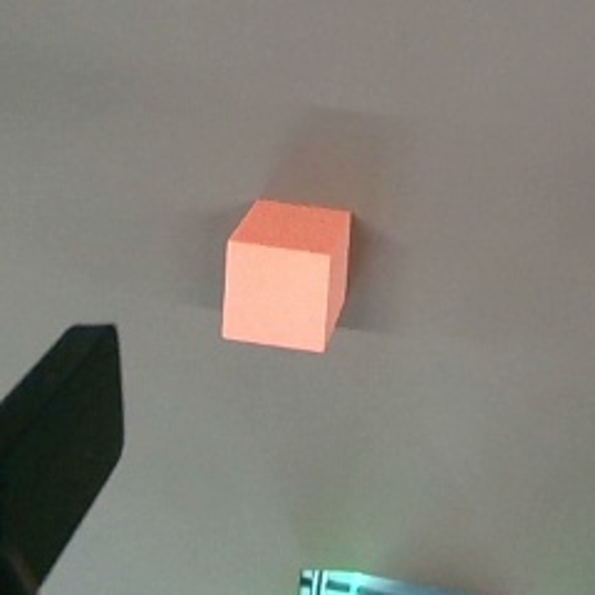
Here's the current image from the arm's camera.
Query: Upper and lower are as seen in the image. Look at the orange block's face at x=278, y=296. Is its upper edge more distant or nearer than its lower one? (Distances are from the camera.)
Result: Nearer
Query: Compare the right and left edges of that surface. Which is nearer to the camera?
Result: The right edge
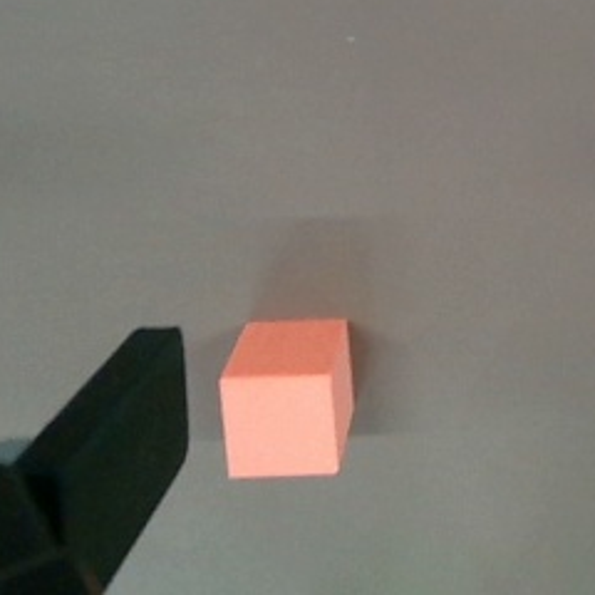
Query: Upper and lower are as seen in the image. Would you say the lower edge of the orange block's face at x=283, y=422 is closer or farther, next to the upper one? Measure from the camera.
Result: Farther
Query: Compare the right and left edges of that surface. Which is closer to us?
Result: The right edge
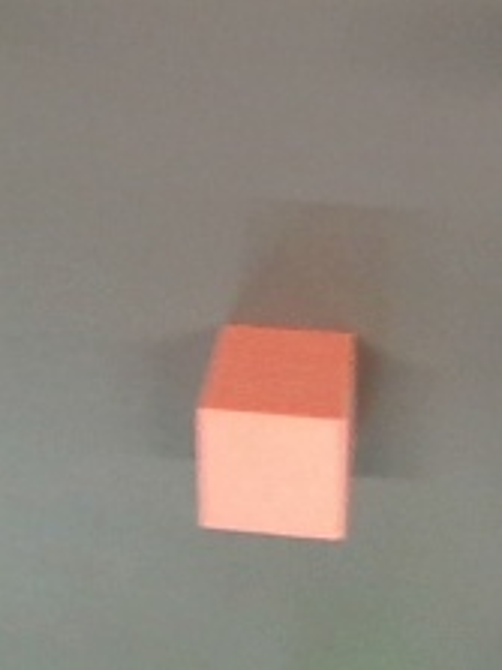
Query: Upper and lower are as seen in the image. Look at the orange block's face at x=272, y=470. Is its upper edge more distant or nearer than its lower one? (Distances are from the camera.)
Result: Nearer
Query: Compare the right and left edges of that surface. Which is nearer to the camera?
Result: The right edge
